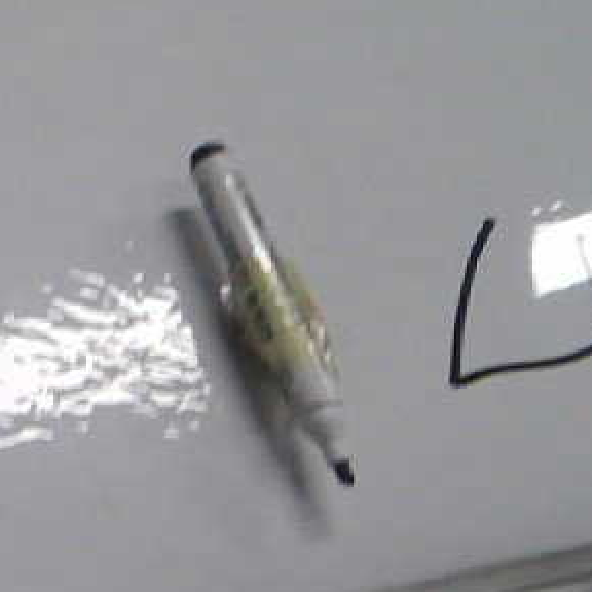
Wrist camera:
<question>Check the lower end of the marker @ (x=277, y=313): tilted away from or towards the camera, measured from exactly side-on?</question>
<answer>Towards.</answer>
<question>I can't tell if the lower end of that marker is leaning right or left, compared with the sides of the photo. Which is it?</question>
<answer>Right.</answer>
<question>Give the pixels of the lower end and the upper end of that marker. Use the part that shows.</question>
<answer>(x=355, y=482) and (x=200, y=145)</answer>
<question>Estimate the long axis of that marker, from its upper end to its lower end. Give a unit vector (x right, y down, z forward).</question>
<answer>(0.39, 0.84, -0.39)</answer>
